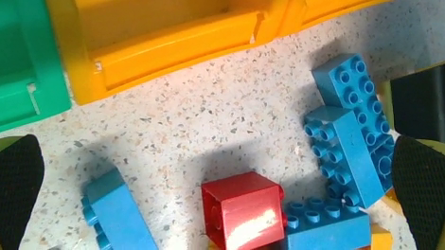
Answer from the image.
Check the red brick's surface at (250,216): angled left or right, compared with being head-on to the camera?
Right
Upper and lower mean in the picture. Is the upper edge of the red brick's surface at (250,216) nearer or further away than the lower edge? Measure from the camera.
Nearer
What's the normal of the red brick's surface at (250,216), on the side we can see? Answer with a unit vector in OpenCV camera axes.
(0.39, 0.13, -0.91)
